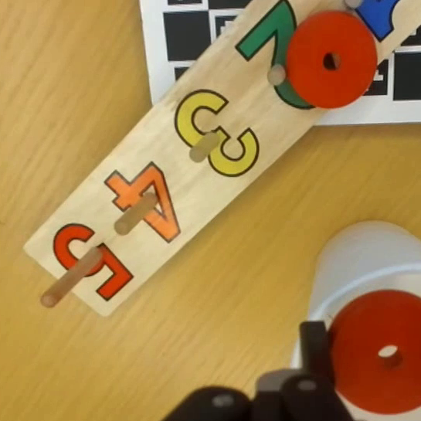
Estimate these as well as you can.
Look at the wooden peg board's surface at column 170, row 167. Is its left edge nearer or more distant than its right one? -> More distant
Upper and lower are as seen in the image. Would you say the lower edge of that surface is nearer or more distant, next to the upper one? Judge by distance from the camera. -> More distant
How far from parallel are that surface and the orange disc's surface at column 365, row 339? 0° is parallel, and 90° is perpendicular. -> 16°
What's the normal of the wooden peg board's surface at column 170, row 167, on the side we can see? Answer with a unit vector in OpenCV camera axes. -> [-0.17, 0.30, -0.94]
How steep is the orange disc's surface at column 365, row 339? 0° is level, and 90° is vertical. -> 14°
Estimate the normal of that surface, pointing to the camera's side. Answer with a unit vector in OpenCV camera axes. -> [-0.22, 0.04, -0.98]
